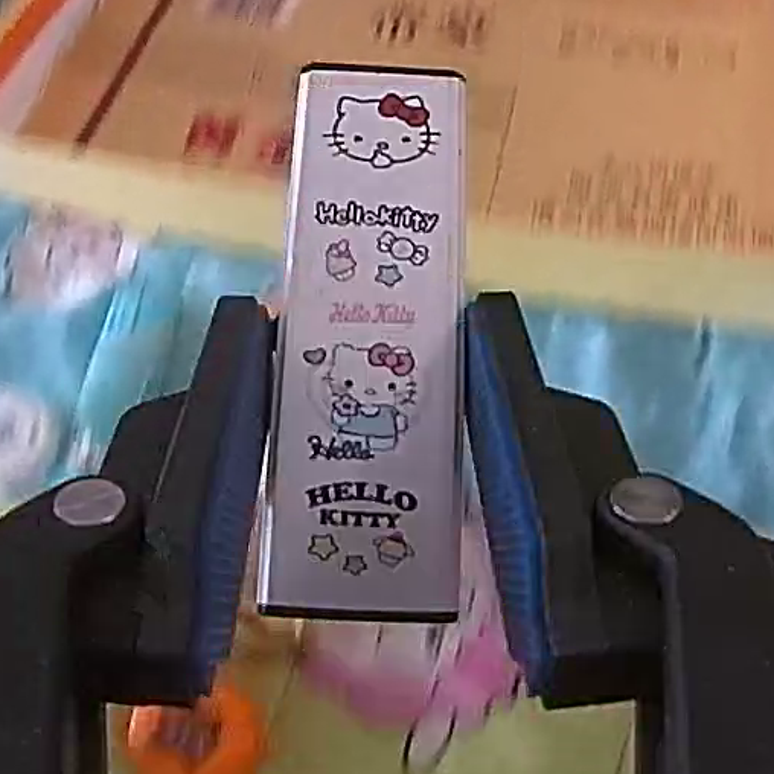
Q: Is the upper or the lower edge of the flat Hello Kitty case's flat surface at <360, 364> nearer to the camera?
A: The lower edge
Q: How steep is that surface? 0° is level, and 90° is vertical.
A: 18°
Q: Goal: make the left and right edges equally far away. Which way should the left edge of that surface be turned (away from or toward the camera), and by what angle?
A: 0°
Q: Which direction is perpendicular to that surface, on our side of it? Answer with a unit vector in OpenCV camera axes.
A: x=0.03, y=-0.22, z=-0.97
